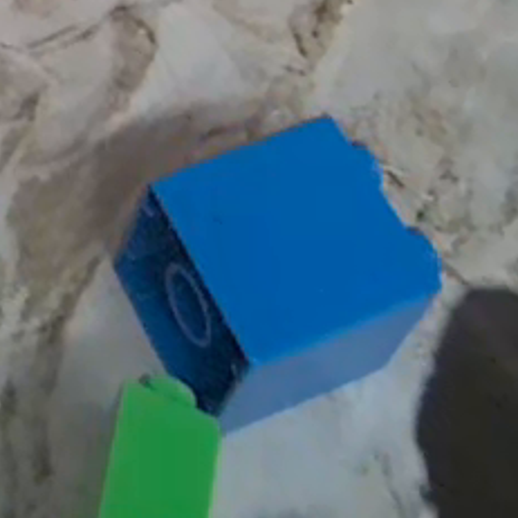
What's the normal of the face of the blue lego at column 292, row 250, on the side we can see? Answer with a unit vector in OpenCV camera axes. (0.30, -0.43, -0.85)
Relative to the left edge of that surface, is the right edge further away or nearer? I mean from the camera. Further away.
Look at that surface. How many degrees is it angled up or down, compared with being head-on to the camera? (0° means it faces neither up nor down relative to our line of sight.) 27 degrees up.
